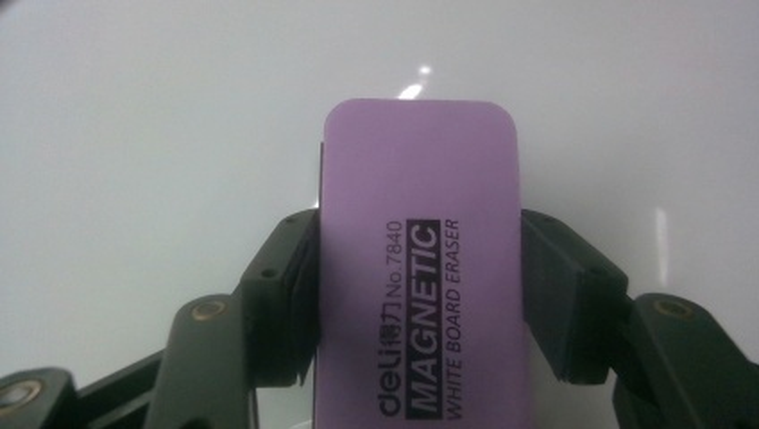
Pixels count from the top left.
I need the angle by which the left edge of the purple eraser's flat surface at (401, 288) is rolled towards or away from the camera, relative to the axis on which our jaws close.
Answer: away from the camera by 3°
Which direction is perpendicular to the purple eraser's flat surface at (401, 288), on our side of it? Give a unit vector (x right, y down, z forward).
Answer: (-0.05, -0.15, -0.99)
